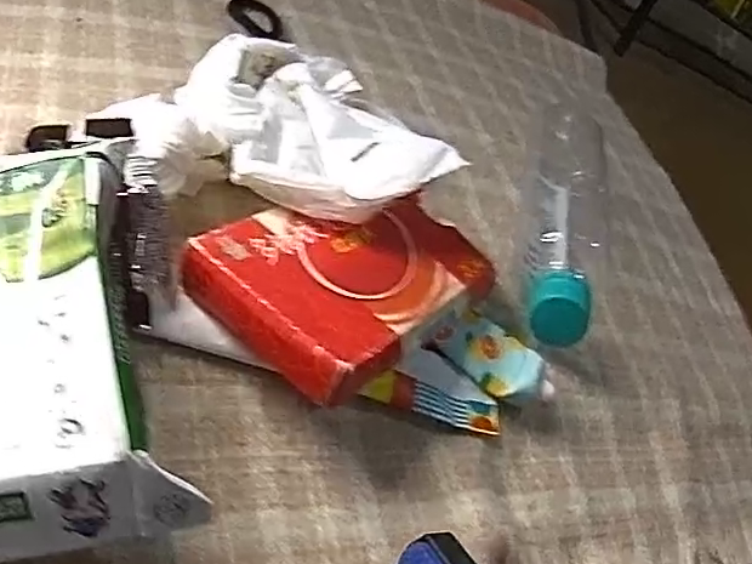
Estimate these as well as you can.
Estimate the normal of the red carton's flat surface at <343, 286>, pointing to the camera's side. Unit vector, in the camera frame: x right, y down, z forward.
[0.40, -0.74, -0.53]

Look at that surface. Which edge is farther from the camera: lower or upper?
upper

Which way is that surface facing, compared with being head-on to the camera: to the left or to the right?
right

